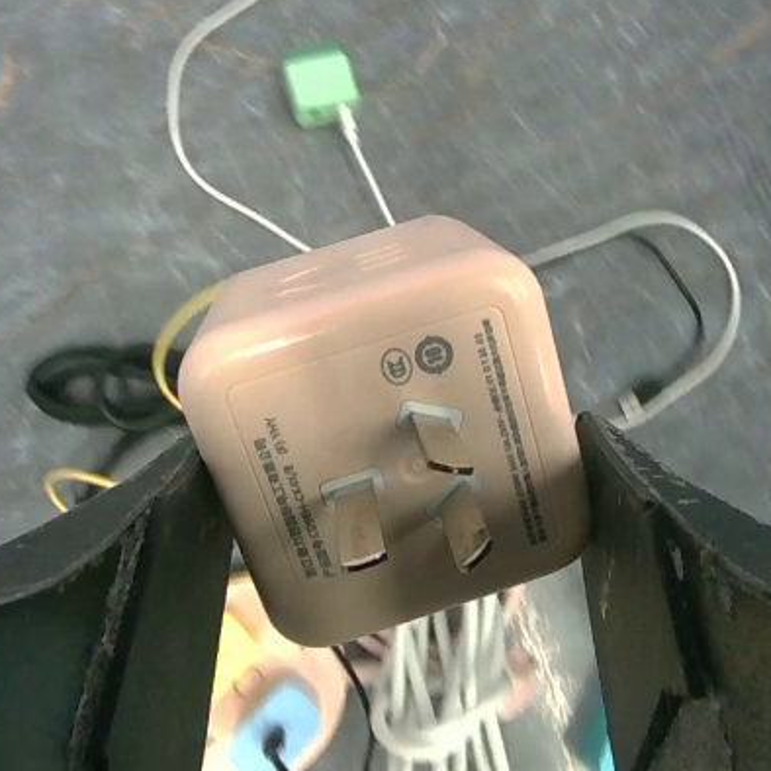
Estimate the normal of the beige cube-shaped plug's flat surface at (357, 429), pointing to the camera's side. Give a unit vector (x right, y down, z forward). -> (0.08, 0.32, -0.95)
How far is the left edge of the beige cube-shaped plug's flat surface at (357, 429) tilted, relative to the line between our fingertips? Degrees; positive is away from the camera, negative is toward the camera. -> -7
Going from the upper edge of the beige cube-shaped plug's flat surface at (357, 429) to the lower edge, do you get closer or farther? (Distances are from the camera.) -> farther
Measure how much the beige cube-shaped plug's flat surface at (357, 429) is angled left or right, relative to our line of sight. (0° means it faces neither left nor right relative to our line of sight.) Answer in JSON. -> {"direction": "right", "degrees": 3}
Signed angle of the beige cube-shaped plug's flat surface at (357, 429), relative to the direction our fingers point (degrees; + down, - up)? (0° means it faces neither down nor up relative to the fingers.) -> -35
